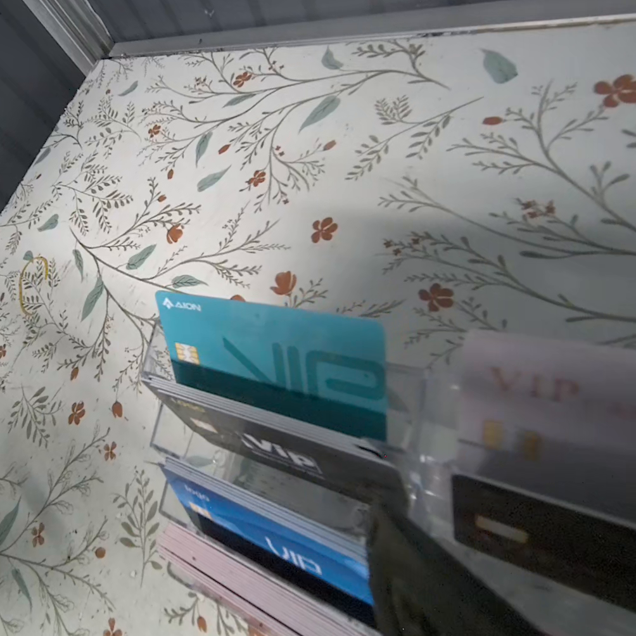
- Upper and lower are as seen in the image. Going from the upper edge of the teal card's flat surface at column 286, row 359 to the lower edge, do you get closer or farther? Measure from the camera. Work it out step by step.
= Normal (right, down, forward): (-0.32, 0.49, -0.81)
Result: Farther.
